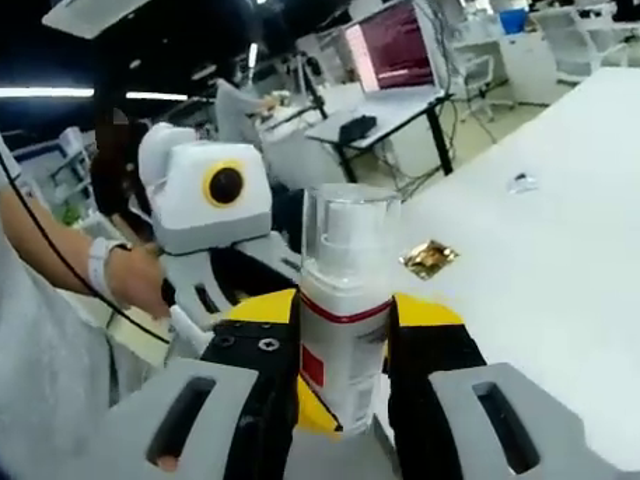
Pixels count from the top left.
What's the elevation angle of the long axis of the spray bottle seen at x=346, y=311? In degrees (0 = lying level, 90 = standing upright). 61 degrees
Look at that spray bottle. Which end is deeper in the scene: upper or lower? The lower end
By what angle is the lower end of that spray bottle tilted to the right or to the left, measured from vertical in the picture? To the left by 3 degrees
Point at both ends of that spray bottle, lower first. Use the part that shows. x=340, y=434 and x=351, y=184
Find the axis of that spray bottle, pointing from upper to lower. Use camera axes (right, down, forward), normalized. x=-0.02, y=0.95, z=0.30
